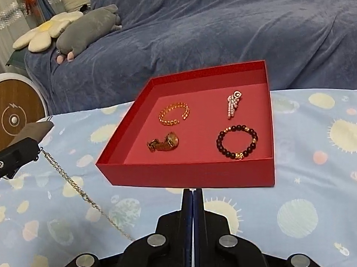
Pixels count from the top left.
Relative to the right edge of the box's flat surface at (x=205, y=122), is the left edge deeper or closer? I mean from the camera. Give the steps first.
Normal (right, down, forward): x=-0.33, y=-0.73, z=-0.60
Result: deeper
